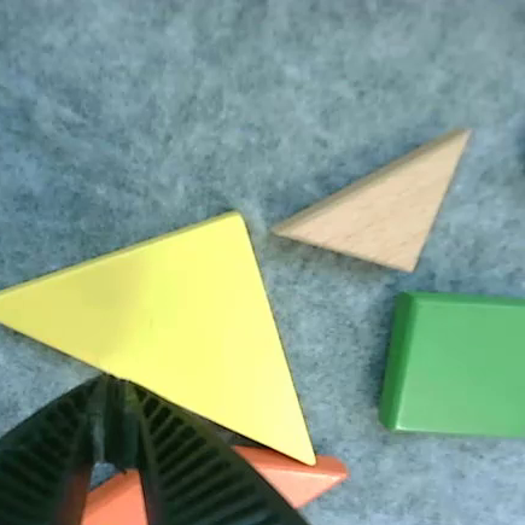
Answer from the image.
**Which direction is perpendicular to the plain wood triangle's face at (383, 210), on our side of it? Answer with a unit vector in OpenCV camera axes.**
(0.23, 0.22, -0.95)

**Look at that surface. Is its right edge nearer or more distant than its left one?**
More distant.

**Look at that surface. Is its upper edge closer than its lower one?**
Yes.

